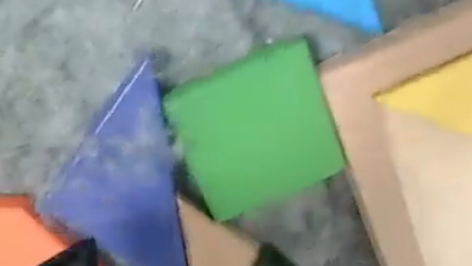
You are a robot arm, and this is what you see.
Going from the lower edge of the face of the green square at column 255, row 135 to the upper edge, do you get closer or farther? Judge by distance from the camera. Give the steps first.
Normal (right, down, forward): (0.20, 0.36, -0.91)
Result: Closer.
